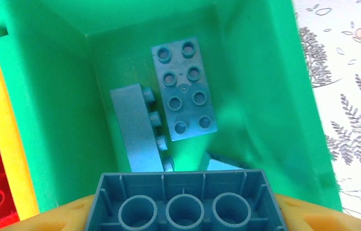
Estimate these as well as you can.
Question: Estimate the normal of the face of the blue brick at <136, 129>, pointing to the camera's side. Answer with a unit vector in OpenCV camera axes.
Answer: (0.03, -0.02, -1.00)

